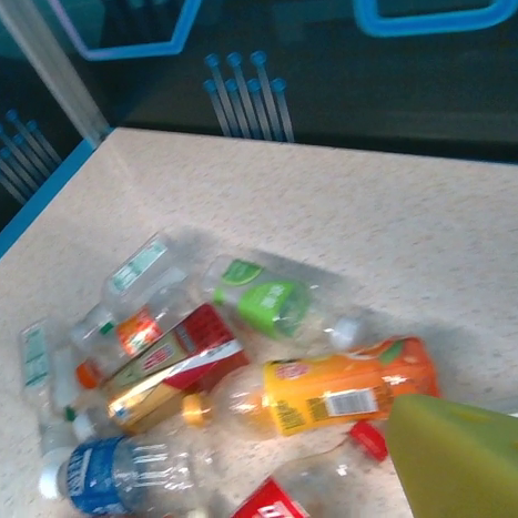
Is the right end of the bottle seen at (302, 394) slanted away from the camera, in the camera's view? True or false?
false
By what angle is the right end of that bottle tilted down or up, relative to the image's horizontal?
up by 12°
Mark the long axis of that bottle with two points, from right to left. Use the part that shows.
(434, 367) and (184, 418)
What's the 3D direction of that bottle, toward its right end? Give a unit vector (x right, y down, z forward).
(0.93, -0.31, -0.17)
